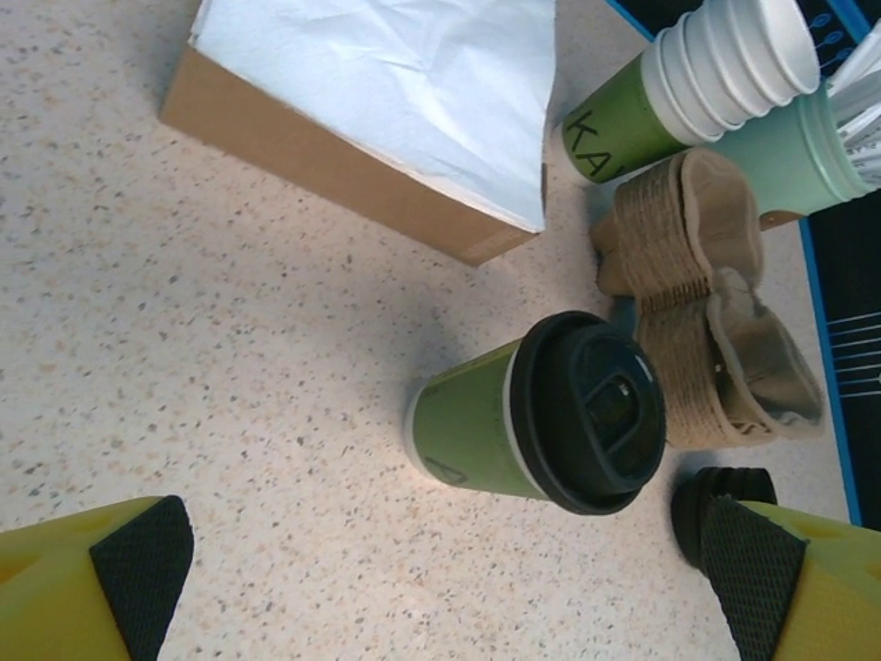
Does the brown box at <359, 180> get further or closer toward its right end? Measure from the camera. further
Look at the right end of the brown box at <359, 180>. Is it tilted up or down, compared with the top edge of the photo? down
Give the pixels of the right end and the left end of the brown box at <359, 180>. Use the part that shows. <521, 260> and <171, 85>
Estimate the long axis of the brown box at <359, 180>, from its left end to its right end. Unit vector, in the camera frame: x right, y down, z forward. x=0.80, y=0.29, z=0.53
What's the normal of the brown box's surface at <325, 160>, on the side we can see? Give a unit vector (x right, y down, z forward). x=-0.13, y=0.94, z=-0.33
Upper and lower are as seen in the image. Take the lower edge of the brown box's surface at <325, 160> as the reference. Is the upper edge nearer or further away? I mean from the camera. nearer
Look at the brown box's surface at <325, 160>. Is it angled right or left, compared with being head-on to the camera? left
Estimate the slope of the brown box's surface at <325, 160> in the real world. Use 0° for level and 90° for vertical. 88°
